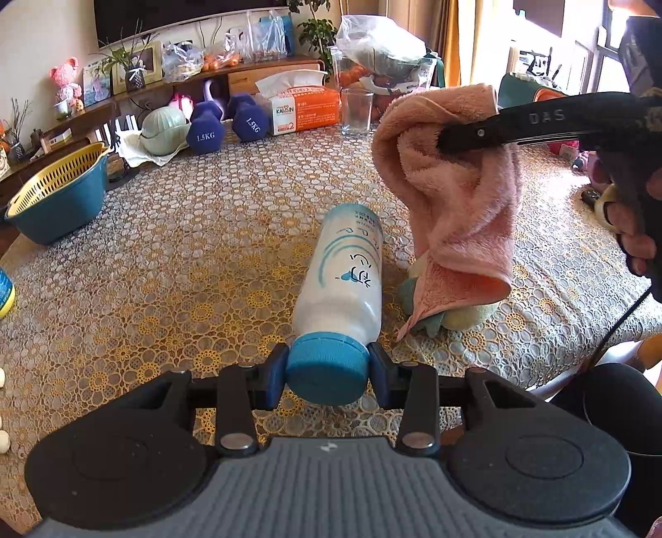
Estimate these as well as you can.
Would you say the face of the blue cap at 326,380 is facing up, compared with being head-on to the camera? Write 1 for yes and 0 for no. 0
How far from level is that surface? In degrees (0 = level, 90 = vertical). 73 degrees
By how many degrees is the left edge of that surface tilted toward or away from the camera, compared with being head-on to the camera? Away from the camera by 8 degrees
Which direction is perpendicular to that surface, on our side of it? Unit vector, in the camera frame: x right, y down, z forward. [-0.08, 0.46, -0.88]
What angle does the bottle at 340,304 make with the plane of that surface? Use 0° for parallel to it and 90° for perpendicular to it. 78 degrees
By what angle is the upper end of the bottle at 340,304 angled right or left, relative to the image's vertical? Right by 12 degrees
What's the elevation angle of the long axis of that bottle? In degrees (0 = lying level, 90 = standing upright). 7 degrees
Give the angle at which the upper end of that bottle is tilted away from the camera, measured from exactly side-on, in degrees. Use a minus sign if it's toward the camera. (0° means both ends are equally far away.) 51
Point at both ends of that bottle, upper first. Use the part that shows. 361,204 and 318,404
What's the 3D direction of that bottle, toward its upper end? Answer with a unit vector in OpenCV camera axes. [0.17, -0.61, 0.77]
